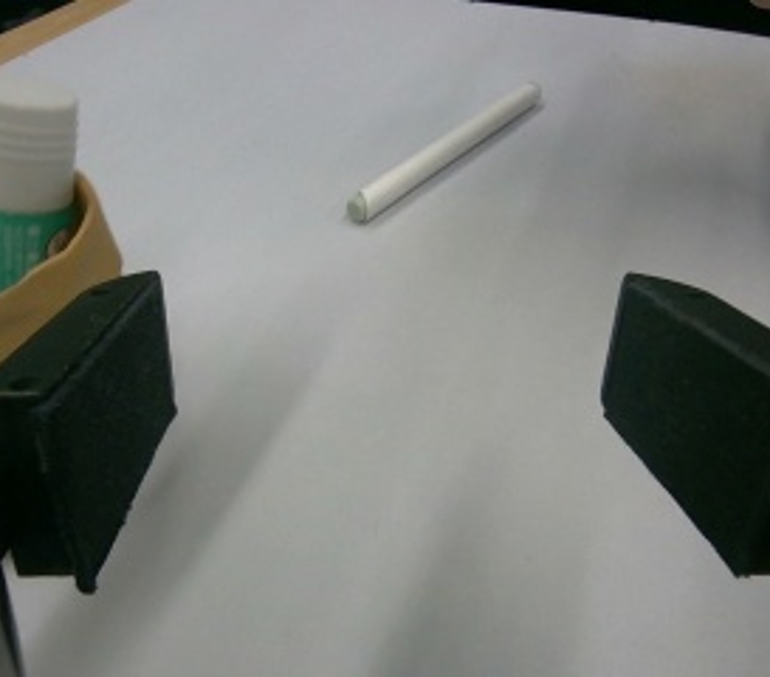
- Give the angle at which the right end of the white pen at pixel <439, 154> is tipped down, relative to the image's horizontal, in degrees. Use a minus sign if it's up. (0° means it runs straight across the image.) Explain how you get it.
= Ends: right <539, 87>; left <348, 214>
Result: -34
